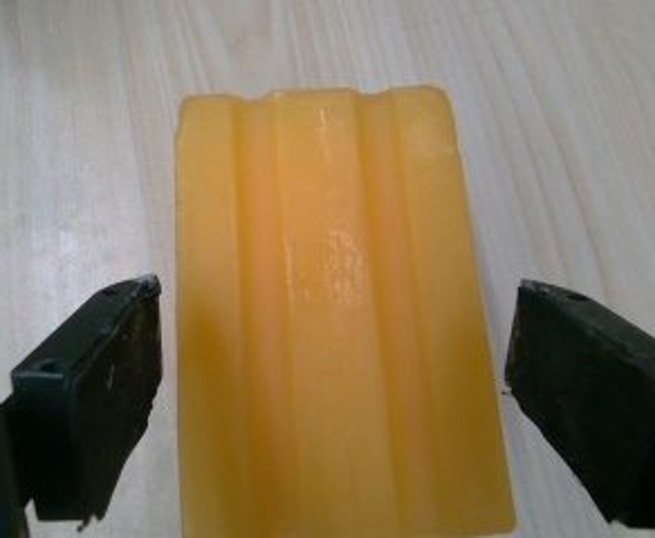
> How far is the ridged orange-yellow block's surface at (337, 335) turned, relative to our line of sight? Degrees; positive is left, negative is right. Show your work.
Normal (right, down, forward): [0.09, -0.21, -0.97]
Result: -6
